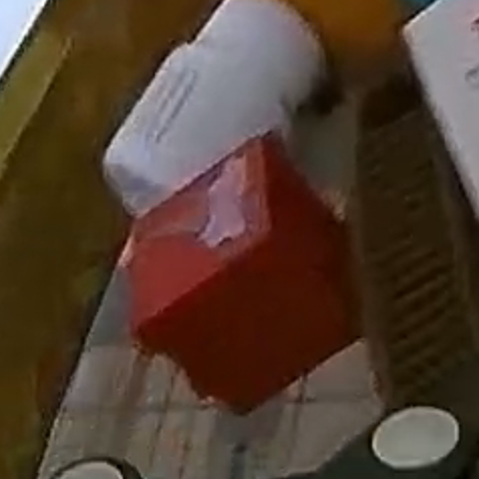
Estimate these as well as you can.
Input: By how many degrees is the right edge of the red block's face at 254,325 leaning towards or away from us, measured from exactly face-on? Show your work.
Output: Normal (right, down, forward): (0.02, 0.64, -0.77)
Result: 4 deg away from us
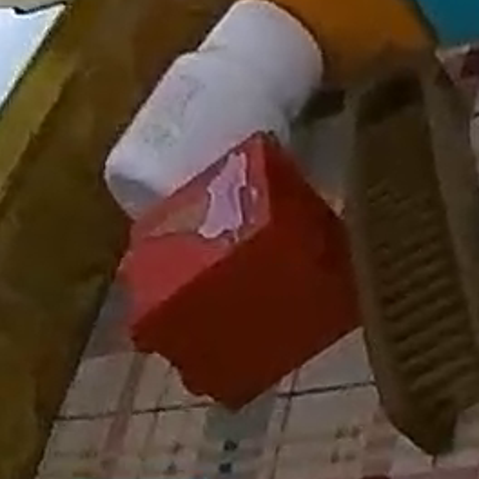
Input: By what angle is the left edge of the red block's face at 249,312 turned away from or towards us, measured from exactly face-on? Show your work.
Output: Normal (right, down, forward): (0.03, 0.61, -0.79)
Result: 4 deg towards us
